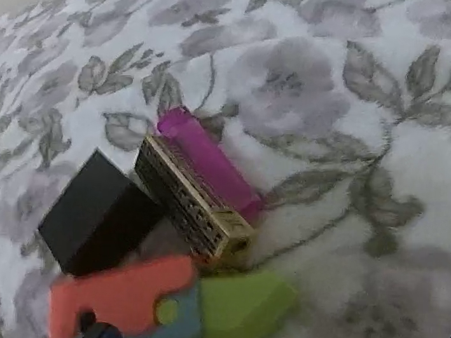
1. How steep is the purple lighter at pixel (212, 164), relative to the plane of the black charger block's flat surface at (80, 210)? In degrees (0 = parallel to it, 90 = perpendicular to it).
0 degrees
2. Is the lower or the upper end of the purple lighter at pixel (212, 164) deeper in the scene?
The upper end
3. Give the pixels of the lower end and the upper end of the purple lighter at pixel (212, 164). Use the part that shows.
(258, 218) and (167, 110)
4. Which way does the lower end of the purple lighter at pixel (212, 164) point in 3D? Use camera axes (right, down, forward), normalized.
x=0.51, y=0.59, z=-0.62
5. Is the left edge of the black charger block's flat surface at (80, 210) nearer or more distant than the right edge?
More distant
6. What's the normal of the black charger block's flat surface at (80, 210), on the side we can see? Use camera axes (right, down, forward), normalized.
x=-0.39, y=-0.48, z=-0.79
